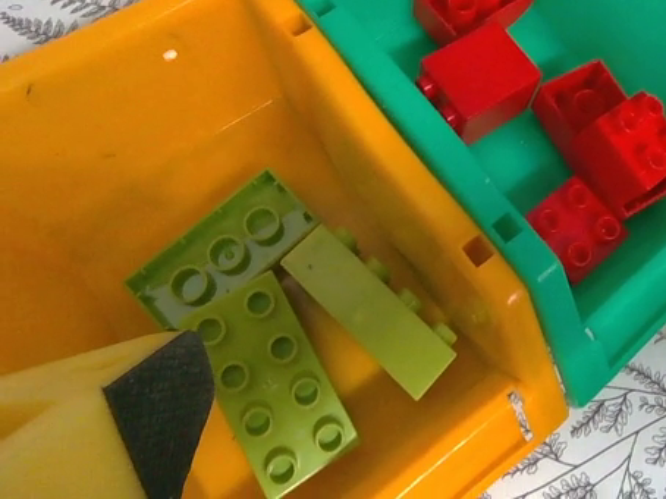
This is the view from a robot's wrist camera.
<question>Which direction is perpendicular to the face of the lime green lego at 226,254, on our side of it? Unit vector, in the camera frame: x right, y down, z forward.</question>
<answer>(-0.09, -0.21, -0.97)</answer>
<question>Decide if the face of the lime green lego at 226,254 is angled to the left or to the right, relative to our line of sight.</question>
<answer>Left.</answer>
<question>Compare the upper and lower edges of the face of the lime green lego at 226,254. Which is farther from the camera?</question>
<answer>Upper.</answer>
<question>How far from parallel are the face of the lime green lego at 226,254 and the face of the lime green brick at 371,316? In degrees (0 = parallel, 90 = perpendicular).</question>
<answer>2 degrees.</answer>
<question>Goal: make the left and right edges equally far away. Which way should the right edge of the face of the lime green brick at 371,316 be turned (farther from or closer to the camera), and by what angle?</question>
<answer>Turn it farther from the camera by 4 degrees.</answer>
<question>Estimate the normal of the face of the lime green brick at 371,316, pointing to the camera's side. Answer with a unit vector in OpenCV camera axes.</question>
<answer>(-0.12, -0.21, -0.97)</answer>
